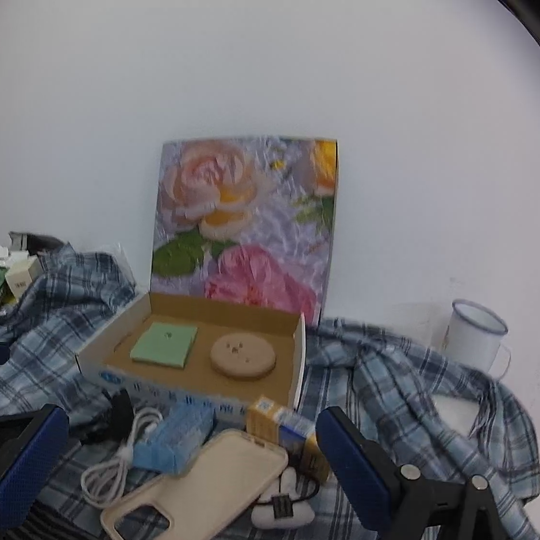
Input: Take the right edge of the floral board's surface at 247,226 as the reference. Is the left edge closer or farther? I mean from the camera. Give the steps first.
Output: Normal (right, down, forward): [-0.22, 0.03, -0.97]
Result: farther
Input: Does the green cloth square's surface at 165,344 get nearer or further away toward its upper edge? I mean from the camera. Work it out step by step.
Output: Normal (right, down, forward): [0.12, -0.94, -0.32]
Result: further away
